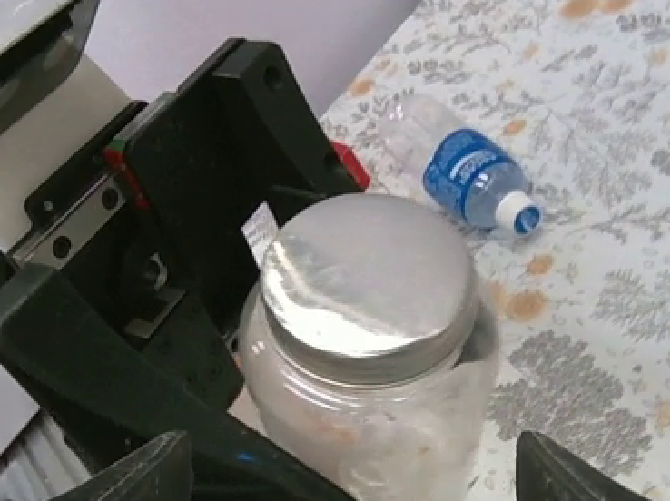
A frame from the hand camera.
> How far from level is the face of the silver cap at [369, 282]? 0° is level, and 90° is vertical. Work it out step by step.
Normal (right, down, forward): (-0.06, -0.64, -0.77)
Up: (-0.53, -0.60, -0.60)
Result: 29 degrees.
